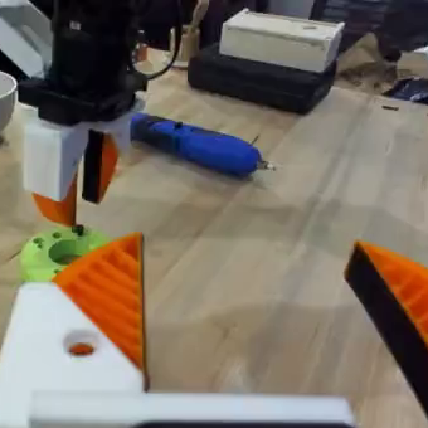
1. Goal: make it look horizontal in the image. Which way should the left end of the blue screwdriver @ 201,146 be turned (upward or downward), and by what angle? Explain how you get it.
Ends: left 131,123; right 274,170
Result: Turn it 18 degrees downward
